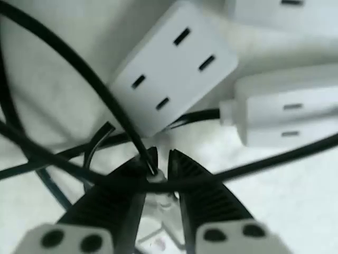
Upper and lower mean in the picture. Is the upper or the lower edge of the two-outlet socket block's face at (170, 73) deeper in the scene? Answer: The lower edge
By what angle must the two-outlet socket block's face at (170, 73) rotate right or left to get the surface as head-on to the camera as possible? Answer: Turn it 5° right
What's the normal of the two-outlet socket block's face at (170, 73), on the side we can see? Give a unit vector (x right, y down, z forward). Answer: [-0.09, 0.43, -0.90]
